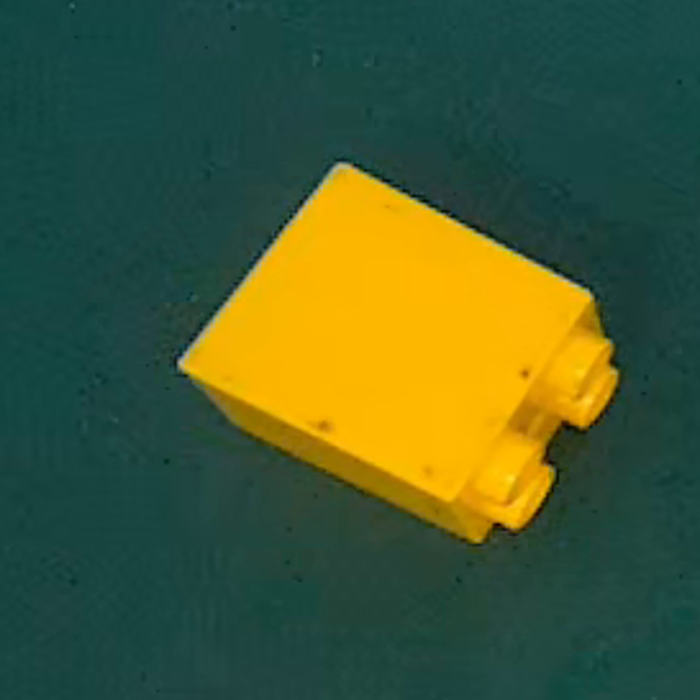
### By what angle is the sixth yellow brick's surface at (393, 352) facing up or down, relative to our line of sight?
14° up.

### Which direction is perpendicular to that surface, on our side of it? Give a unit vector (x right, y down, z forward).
(-0.08, -0.24, -0.97)

